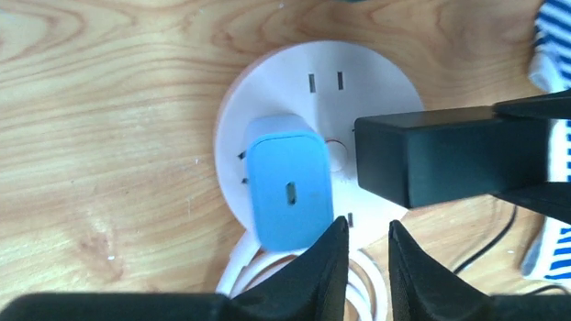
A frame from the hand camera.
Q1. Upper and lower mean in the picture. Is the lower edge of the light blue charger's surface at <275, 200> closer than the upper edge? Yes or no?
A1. no

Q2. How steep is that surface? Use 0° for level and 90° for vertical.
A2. 3°

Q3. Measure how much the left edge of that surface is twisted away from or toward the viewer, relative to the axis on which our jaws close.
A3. toward the viewer by 20°

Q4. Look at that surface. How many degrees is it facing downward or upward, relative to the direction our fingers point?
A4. upward by 36°

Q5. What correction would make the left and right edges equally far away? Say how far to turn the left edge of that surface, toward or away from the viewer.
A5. turn it away from the viewer by 7°

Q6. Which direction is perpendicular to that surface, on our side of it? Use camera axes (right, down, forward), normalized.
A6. (0.14, 0.21, -0.97)

